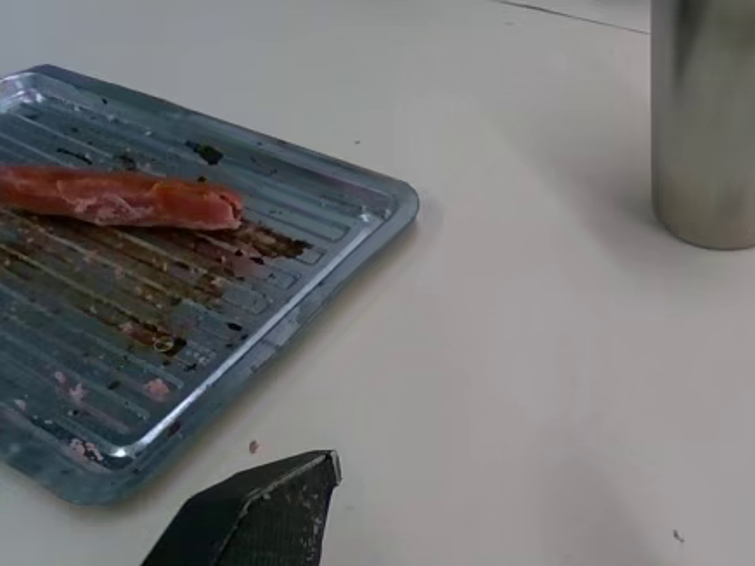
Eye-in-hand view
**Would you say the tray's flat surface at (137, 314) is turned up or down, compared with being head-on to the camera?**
up

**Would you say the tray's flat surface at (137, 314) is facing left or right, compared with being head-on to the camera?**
left

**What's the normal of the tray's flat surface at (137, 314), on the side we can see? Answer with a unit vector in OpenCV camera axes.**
[-0.22, -0.74, -0.64]

